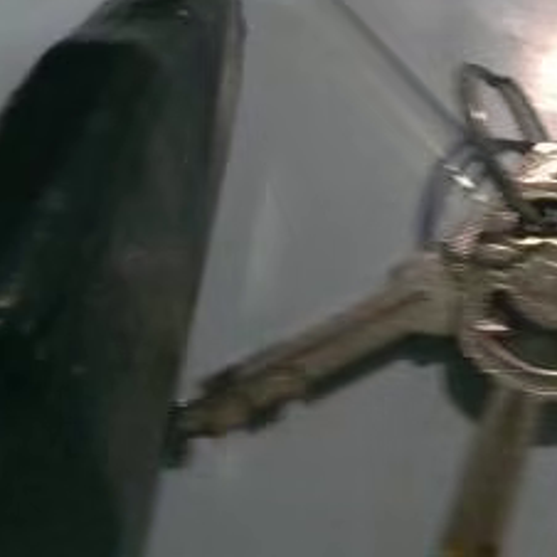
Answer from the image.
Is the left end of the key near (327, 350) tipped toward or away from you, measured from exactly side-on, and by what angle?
5° toward me
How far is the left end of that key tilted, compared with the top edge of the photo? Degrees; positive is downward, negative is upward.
29
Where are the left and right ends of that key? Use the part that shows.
(177, 432) and (465, 274)
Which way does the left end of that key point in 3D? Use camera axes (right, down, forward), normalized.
x=-0.90, y=0.43, z=-0.06
